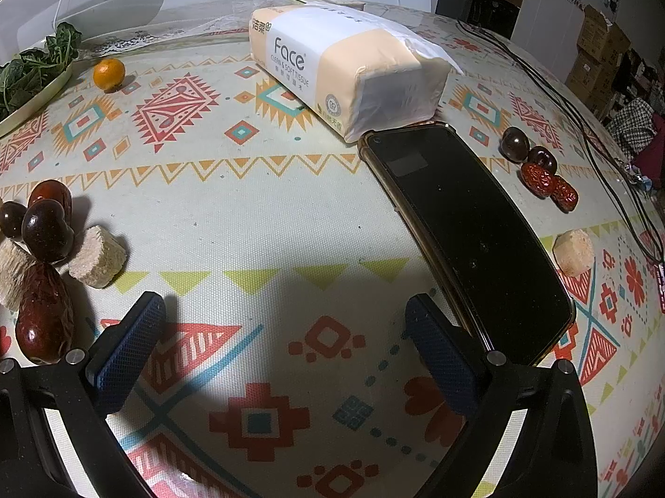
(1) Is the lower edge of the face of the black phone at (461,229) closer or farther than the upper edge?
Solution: Closer.
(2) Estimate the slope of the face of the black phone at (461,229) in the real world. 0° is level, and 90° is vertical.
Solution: 1 degree.
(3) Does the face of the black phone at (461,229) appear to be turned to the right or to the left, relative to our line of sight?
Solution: Right.
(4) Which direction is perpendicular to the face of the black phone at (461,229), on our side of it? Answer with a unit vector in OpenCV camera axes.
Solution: [0.16, -0.45, -0.88]
